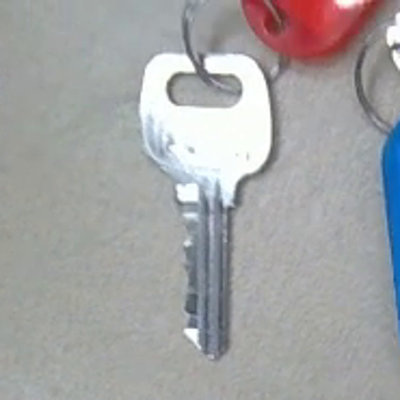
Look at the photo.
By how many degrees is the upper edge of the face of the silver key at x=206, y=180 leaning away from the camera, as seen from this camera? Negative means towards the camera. 3
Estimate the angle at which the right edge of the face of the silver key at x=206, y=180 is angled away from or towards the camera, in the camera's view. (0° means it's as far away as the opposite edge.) 23° towards the camera
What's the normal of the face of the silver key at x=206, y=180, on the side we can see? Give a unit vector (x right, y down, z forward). [-0.39, -0.02, -0.92]
